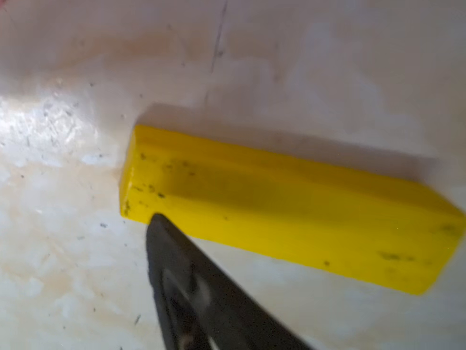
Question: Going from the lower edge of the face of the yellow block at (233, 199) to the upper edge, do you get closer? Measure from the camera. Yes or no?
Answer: yes

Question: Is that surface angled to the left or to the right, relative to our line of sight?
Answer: right

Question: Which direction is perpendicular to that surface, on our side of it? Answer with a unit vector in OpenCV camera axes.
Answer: (0.35, 0.50, -0.79)

